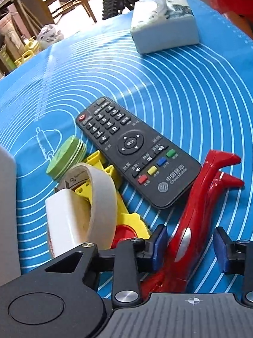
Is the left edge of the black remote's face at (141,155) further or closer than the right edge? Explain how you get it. Normal (right, down, forward): [-0.40, -0.48, -0.78]
Result: Further
